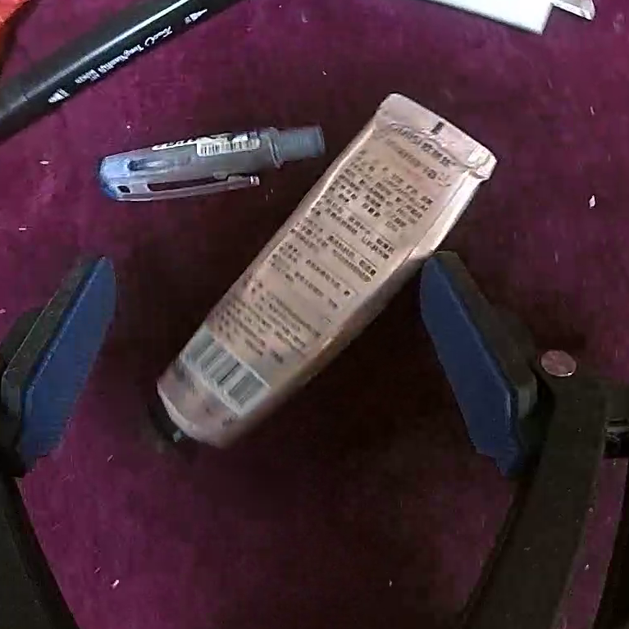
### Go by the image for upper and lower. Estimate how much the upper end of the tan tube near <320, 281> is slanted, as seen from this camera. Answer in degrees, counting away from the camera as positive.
-2

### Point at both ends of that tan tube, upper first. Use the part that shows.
<453, 119> and <175, 430>

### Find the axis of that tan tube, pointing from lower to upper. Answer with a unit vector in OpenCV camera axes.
(0.66, -0.74, -0.09)

